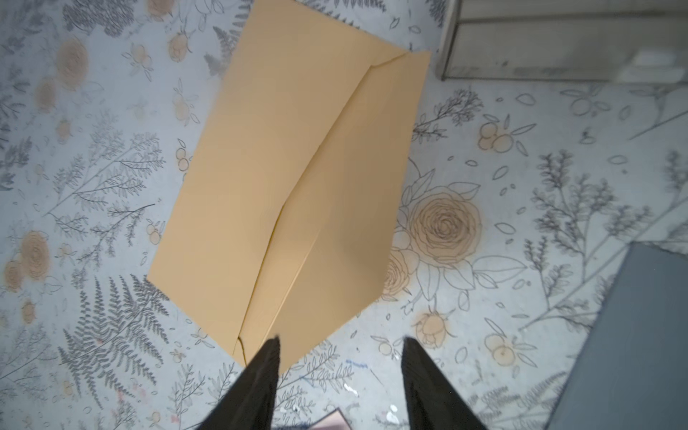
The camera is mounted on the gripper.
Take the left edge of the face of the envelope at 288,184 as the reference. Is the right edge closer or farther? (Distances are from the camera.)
Closer
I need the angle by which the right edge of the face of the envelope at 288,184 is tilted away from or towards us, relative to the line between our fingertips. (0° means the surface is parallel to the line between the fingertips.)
Towards by 15 deg
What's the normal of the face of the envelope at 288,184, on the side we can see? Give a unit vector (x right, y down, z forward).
x=-0.25, y=0.04, z=-0.97
